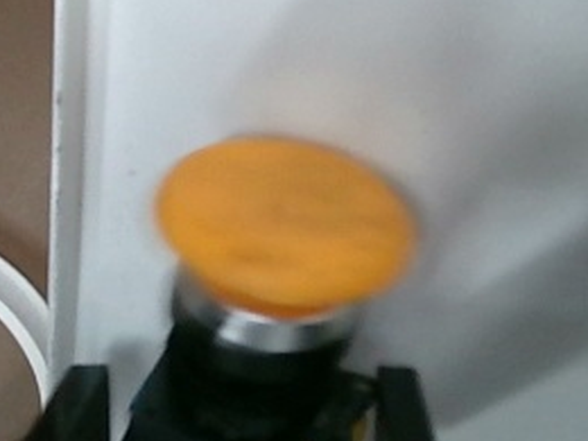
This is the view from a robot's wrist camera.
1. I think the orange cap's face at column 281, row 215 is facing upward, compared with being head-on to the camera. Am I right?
Yes.
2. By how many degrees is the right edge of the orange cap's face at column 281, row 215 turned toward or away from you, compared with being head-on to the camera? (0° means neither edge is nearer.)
Away by 2 degrees.
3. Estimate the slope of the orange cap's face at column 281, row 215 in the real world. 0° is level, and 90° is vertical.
64 degrees.
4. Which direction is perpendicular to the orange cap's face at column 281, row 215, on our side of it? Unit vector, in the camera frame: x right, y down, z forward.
(0.04, -0.55, -0.83)
